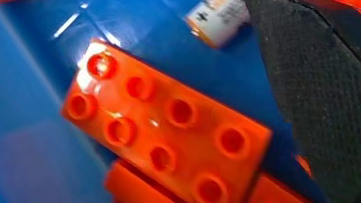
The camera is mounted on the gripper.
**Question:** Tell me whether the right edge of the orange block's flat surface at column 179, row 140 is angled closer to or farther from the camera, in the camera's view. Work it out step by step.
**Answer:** Normal (right, down, forward): (-0.22, -0.06, -0.97)
Result: Closer

